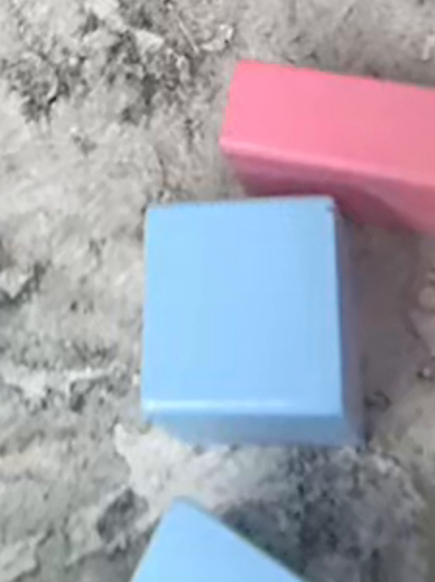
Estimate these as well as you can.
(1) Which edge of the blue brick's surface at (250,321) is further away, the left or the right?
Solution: left
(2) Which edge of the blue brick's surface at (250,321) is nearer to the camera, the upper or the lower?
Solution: lower
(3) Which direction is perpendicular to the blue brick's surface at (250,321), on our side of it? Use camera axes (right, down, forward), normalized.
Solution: (-0.21, -0.20, -0.96)
